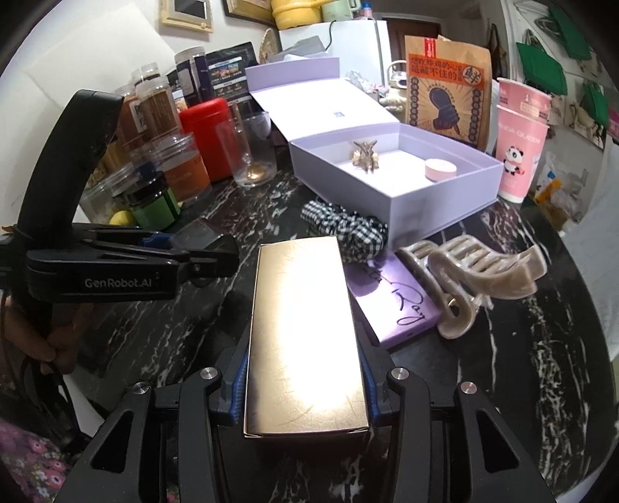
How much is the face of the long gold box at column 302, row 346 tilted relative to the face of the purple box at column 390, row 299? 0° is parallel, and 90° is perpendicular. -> 4°
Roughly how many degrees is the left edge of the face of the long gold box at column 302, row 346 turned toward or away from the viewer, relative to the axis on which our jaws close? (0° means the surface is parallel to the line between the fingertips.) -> 6° away
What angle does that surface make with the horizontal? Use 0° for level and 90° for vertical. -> 4°
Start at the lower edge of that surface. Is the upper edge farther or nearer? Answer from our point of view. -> farther
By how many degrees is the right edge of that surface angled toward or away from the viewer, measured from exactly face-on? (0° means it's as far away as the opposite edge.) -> 7° toward
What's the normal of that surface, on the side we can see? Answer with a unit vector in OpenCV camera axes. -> x=-0.09, y=-0.70, z=-0.70
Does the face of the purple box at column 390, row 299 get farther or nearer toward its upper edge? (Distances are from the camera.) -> farther
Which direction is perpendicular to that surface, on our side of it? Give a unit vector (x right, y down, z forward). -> x=-0.14, y=-0.73, z=-0.66
